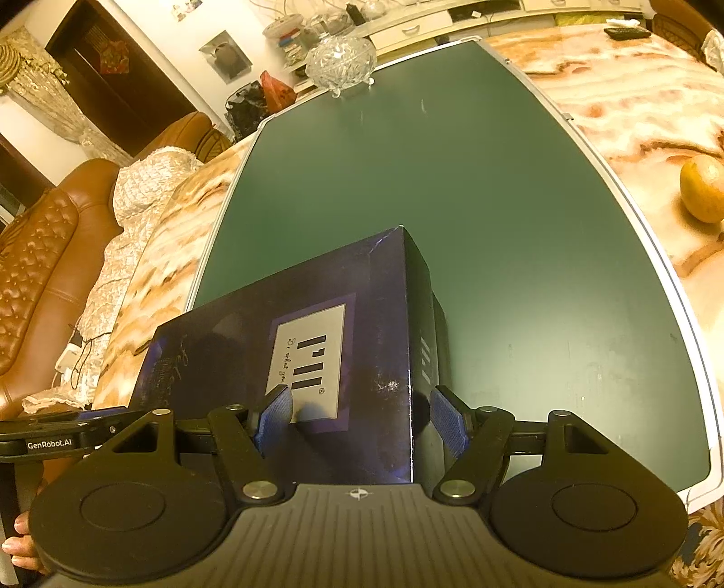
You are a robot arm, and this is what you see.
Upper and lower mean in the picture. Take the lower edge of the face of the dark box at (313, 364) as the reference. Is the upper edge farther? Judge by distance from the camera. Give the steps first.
Normal (right, down, forward): [-0.45, -0.56, -0.70]
Result: yes
